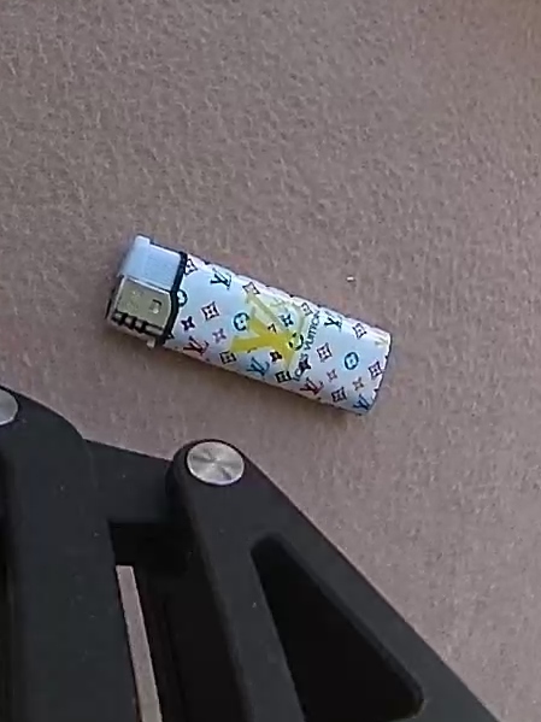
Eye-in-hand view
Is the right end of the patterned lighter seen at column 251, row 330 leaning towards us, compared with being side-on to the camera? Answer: no
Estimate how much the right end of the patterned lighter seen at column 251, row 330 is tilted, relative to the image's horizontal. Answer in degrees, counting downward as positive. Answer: 22
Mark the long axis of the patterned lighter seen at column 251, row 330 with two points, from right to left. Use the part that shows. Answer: column 384, row 383 and column 115, row 275
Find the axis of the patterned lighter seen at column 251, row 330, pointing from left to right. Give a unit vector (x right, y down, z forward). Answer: [0.86, 0.35, 0.38]
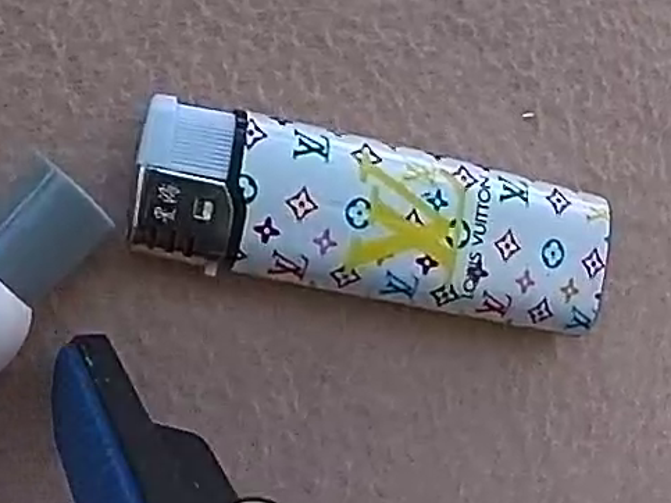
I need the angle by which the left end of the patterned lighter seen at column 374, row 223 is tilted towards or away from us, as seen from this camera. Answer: towards us by 20°
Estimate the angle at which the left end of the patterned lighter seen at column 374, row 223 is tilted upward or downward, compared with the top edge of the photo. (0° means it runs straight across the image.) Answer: upward by 14°
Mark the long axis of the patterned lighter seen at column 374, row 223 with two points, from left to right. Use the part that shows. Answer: column 135, row 165 and column 606, row 283
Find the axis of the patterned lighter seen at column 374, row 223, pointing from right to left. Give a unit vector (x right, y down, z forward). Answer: [-0.93, -0.23, -0.28]
